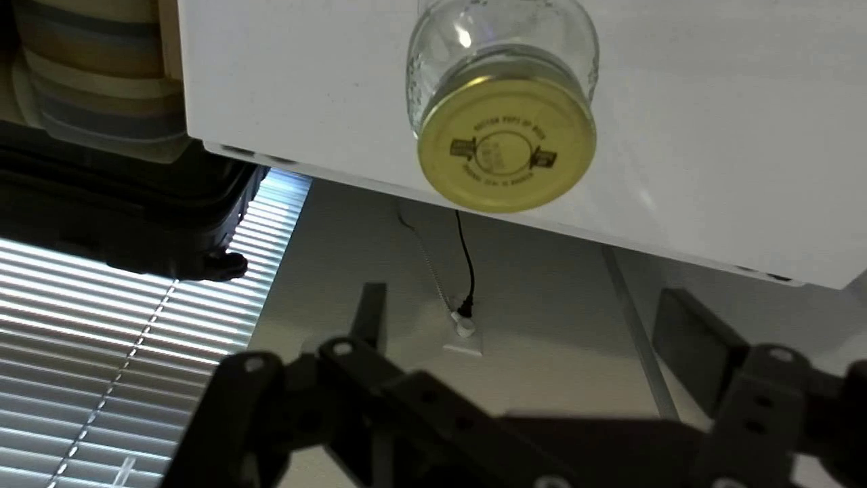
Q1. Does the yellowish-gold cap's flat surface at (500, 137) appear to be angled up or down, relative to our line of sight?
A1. down

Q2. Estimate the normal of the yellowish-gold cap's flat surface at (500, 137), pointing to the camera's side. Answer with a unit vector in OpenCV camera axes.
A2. [-0.01, 0.72, -0.69]

